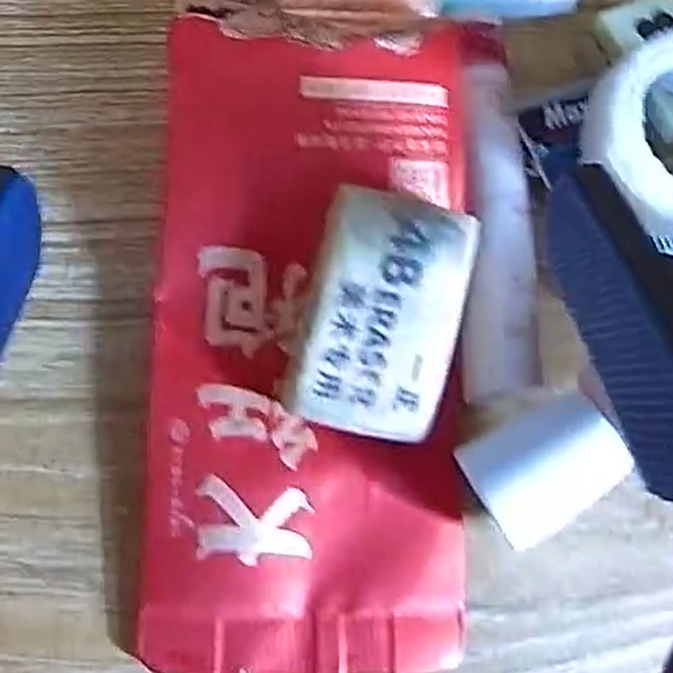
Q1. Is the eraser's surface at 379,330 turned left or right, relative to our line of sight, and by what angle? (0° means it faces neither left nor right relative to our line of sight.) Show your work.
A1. Normal (right, down, forward): [0.18, 0.09, -0.98]
Result: right by 13°

